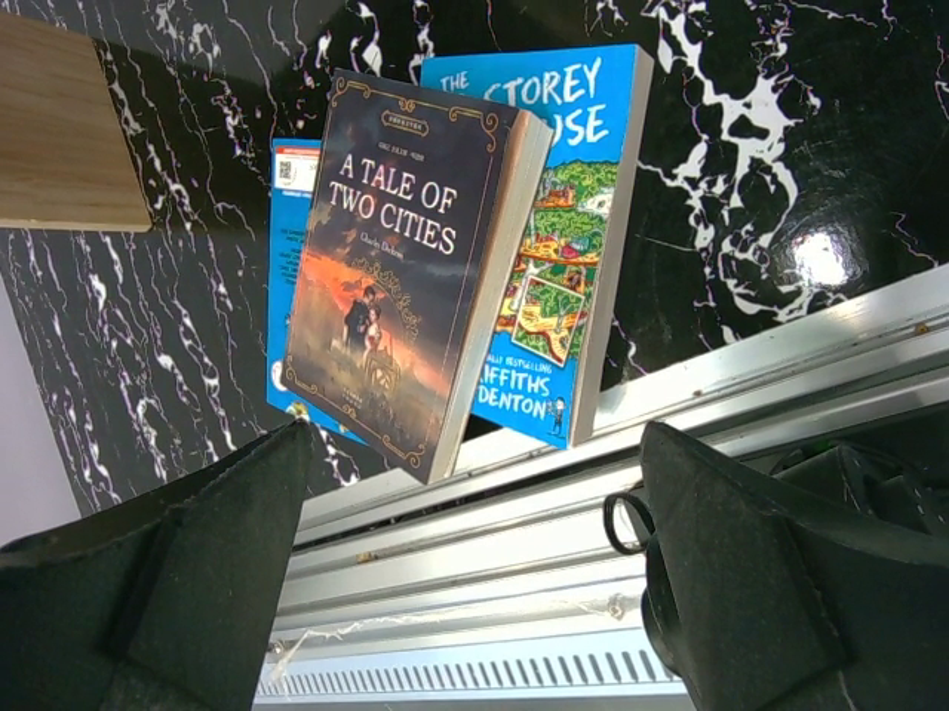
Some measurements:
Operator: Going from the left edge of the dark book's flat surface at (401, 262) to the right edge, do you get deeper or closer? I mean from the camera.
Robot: Closer
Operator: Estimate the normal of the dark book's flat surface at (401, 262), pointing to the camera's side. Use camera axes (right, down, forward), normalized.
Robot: x=-0.63, y=0.12, z=-0.77
